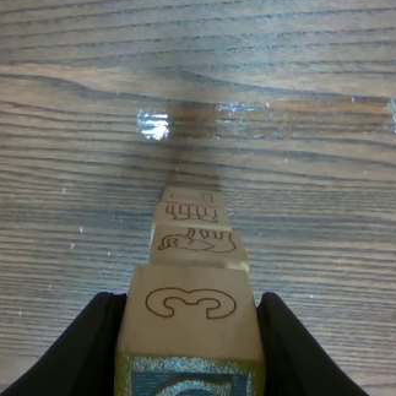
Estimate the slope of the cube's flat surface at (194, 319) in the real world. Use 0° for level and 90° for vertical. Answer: 76 degrees
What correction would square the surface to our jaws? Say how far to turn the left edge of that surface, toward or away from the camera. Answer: turn it away from the camera by 3 degrees
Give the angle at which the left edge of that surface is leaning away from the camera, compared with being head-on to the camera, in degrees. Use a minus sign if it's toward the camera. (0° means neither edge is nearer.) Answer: -8
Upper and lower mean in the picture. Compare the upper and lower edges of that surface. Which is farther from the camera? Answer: the upper edge
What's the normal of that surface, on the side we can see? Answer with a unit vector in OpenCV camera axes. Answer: [0.09, -0.88, -0.46]
